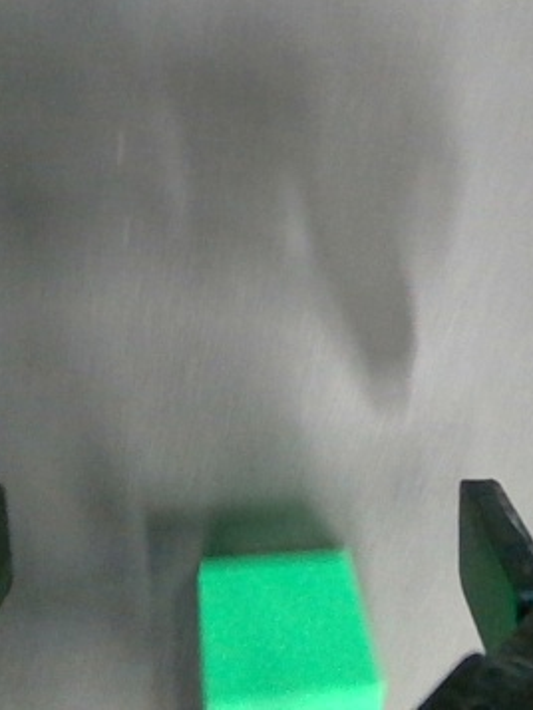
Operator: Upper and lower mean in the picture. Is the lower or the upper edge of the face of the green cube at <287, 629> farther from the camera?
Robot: the upper edge
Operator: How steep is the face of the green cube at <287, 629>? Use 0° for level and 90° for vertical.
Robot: 83 degrees
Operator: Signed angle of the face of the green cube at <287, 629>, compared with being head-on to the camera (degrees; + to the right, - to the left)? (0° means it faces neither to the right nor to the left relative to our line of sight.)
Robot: 2
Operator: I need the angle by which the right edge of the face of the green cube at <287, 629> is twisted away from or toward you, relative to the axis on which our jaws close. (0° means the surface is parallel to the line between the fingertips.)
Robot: away from me by 3 degrees
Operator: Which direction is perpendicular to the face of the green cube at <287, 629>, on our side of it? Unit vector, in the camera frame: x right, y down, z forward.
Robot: (0.02, -0.90, -0.43)
